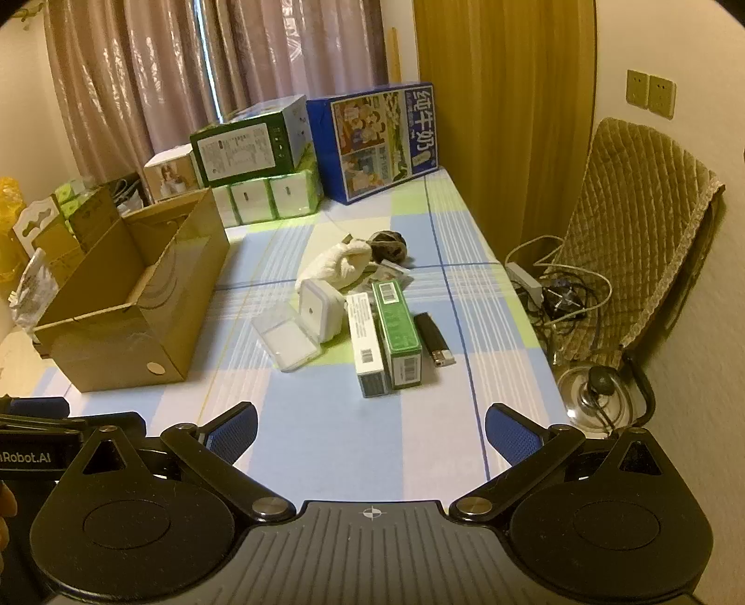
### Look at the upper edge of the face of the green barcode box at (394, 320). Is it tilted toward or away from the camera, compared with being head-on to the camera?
Away from the camera.

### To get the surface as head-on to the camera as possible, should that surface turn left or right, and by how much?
Turn it 7° right.

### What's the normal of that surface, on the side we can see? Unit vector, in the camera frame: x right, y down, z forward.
x=-0.13, y=-0.77, z=-0.63

